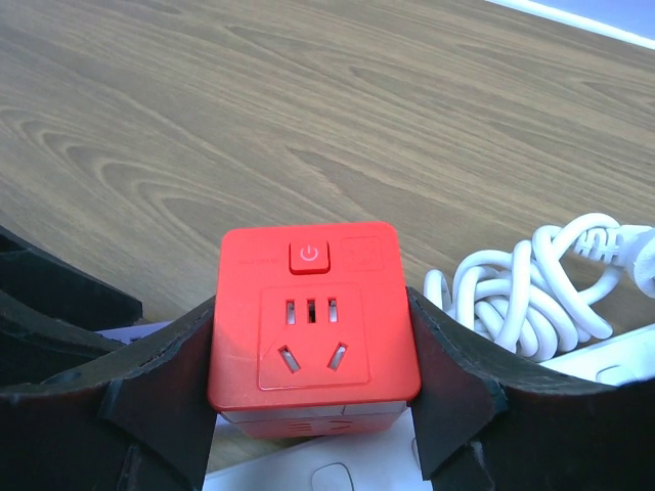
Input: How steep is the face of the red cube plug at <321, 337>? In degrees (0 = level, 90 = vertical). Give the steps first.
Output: Normal (right, down, forward): (-0.01, -0.42, -0.91)
Up: (-0.10, -0.48, -0.87)
Result: 7 degrees
